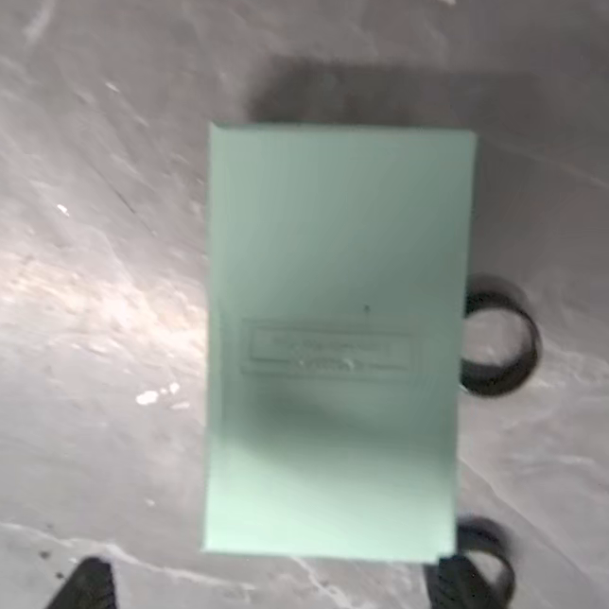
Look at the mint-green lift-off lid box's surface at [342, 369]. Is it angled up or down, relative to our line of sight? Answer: down
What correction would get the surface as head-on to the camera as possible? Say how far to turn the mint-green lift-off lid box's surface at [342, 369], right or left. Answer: turn it left by 4 deg
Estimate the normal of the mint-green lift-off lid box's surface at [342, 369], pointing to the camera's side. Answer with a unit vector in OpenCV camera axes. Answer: x=0.01, y=0.21, z=-0.98
